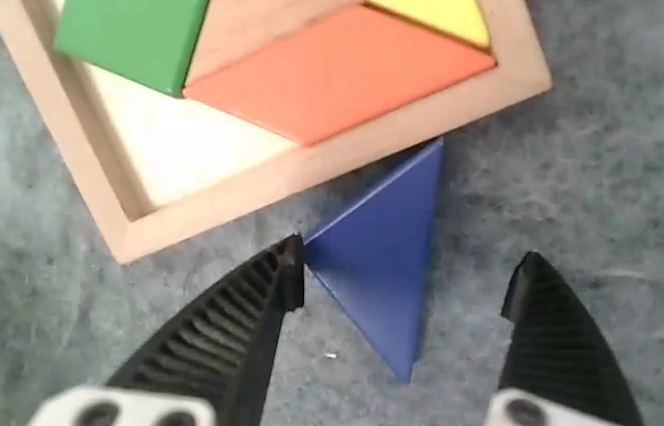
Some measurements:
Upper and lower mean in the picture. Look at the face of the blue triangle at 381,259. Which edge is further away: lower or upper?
the lower edge
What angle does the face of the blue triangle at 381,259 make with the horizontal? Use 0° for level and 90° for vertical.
4°
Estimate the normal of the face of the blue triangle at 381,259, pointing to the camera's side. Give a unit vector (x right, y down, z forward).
[-0.15, 0.32, -0.93]
